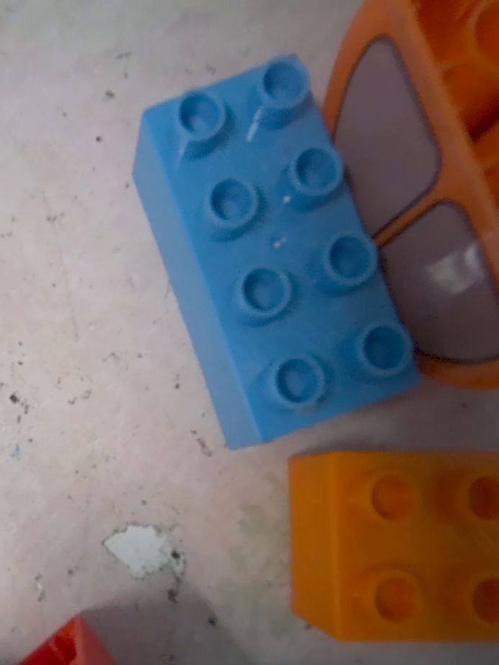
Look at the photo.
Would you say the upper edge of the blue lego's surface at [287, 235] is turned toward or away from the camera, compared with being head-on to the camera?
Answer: away from the camera
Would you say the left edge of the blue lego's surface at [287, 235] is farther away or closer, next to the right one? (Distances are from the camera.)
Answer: closer
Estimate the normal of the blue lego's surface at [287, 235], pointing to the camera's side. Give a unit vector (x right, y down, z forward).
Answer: (0.29, -0.24, -0.93)
